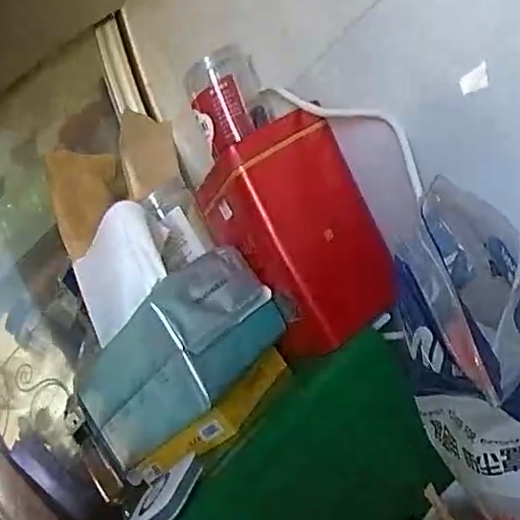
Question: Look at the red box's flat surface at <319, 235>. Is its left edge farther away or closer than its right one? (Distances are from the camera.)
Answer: closer

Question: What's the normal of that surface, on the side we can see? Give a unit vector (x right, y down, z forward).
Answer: [0.23, -0.15, -0.96]

